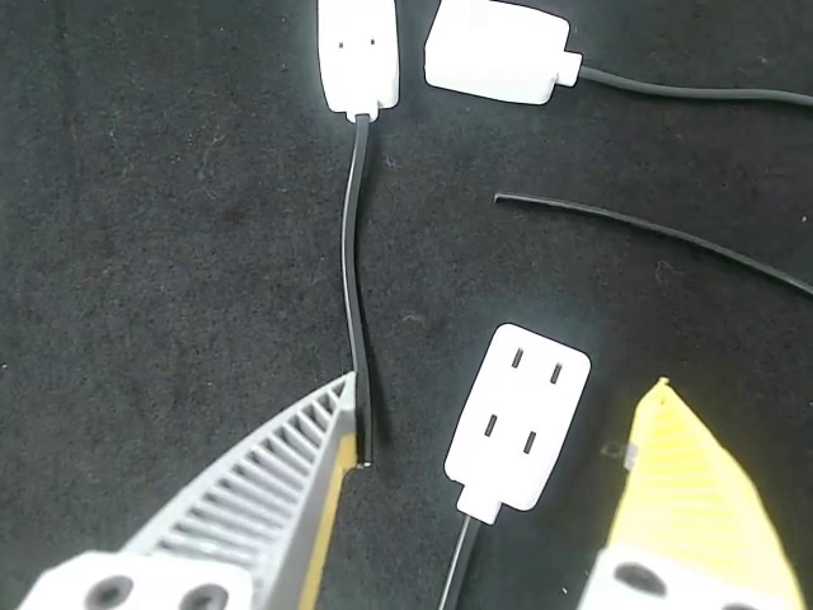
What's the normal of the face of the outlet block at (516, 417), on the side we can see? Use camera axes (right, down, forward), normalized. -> (-0.07, -0.27, -0.96)
